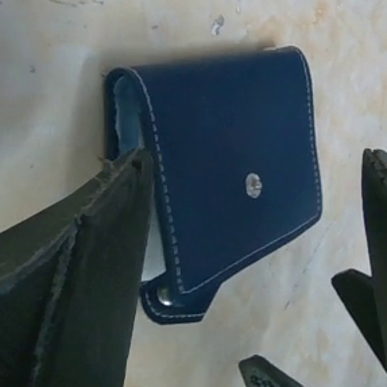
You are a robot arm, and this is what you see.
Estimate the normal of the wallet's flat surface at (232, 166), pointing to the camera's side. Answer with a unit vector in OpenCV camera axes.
x=0.77, y=0.00, z=-0.63

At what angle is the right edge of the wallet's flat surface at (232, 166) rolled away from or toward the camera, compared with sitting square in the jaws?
away by 57 degrees

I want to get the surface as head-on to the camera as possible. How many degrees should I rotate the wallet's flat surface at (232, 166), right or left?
turn it left by 54 degrees

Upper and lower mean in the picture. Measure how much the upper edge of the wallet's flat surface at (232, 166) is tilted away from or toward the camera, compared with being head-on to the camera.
away by 3 degrees

